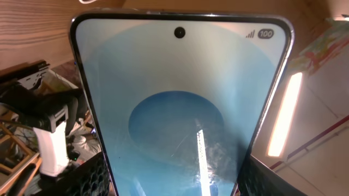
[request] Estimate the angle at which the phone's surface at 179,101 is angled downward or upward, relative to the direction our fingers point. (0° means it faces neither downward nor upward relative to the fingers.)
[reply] 4 degrees downward
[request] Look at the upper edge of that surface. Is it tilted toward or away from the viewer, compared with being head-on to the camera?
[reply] Toward the viewer
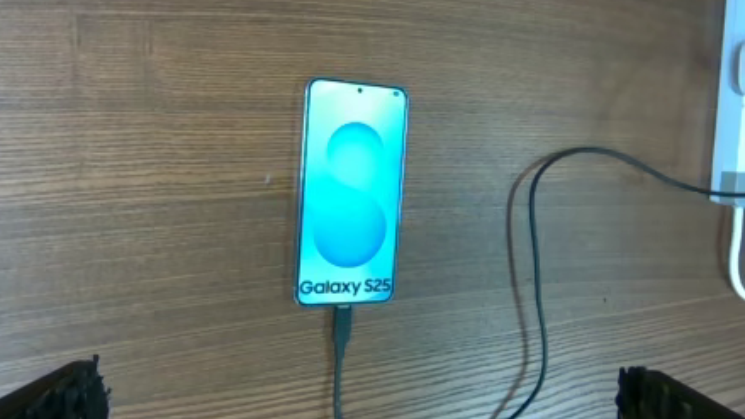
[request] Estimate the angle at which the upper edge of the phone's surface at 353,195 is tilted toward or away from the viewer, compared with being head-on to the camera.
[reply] 6 degrees toward the viewer
